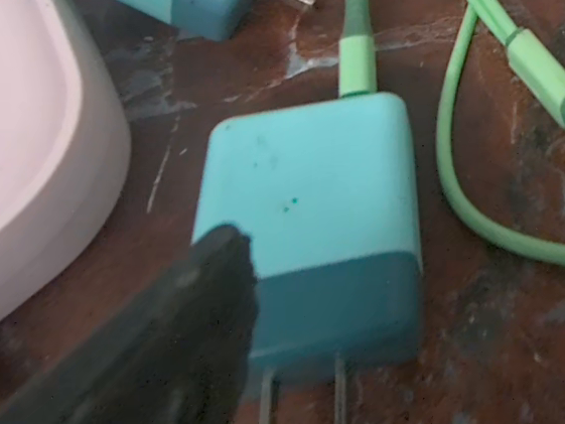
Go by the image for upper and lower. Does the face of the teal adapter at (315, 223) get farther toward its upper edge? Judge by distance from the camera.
yes
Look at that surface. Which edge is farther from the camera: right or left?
left
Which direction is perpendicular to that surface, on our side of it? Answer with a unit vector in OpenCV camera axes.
x=-0.24, y=-0.34, z=-0.91
